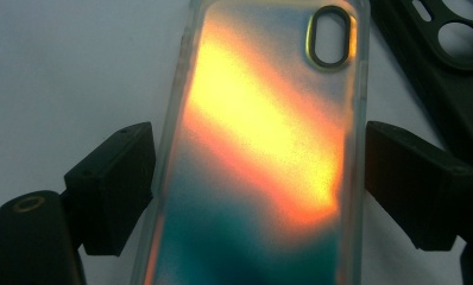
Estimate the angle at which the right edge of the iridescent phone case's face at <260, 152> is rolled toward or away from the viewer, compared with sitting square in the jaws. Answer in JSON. {"direction": "toward", "degrees": 1}
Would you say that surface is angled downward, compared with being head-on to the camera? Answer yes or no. no
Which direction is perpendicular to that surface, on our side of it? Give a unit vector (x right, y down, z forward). x=-0.03, y=-0.23, z=-0.97
